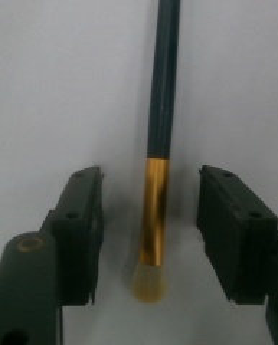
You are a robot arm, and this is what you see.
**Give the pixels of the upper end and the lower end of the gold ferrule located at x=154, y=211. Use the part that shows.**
x=157, y=159 and x=150, y=265

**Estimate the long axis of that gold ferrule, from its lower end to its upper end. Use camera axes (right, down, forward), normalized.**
x=0.06, y=-1.00, z=-0.06

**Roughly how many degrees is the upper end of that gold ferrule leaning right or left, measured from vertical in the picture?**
4 deg right

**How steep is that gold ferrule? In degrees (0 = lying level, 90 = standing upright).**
0 deg

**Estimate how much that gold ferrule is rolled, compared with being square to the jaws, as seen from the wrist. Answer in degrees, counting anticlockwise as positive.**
-3

